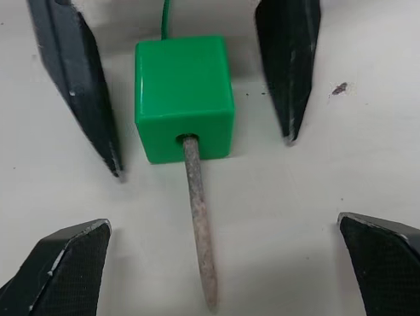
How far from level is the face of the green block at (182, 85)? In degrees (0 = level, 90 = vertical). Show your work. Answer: Normal (right, down, forward): x=0.03, y=-0.42, z=-0.91
Up: x=0.00, y=-0.47, z=-0.88
Result: 3°
